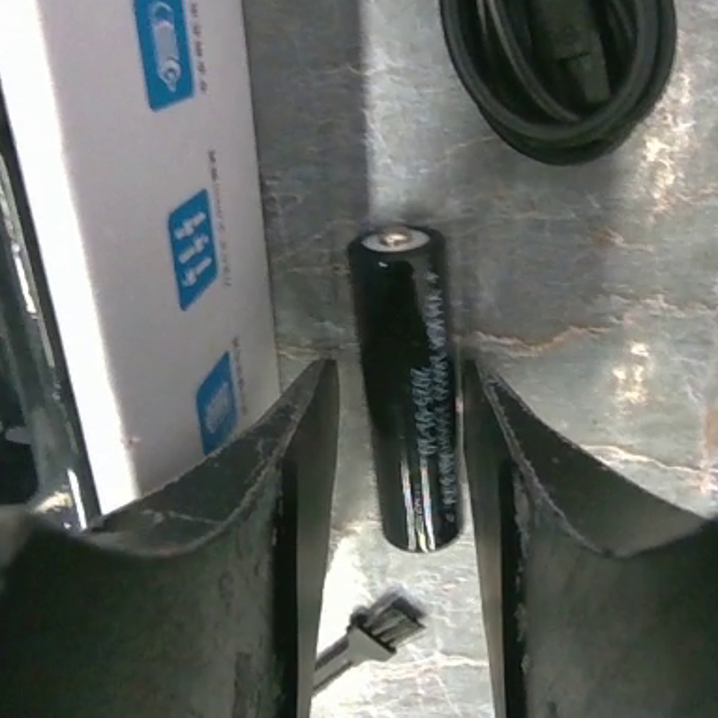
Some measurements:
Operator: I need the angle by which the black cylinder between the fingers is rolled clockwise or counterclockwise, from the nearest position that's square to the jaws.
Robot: Counterclockwise by 5 degrees
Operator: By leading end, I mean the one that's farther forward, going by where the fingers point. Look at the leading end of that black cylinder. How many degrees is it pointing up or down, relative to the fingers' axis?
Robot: Up by 63 degrees
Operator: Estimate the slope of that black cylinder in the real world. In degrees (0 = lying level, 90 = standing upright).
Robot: 0 degrees
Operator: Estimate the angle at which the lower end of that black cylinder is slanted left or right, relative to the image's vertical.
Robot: Right by 6 degrees
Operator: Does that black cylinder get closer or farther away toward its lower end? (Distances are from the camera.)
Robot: Farther away
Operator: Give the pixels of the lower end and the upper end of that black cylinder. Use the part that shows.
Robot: (426, 552) and (394, 224)
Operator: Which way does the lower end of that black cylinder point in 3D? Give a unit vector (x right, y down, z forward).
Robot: [0.11, 0.87, 0.48]
